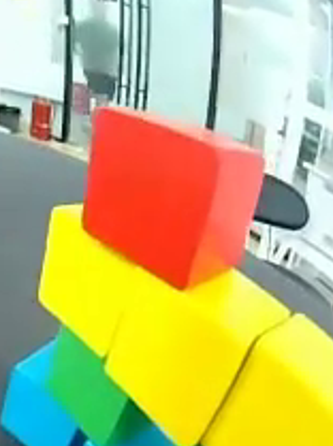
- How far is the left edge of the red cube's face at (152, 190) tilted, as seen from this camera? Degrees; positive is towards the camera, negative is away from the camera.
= -31
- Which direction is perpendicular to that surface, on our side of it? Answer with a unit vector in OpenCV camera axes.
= x=-0.49, y=0.08, z=-0.87
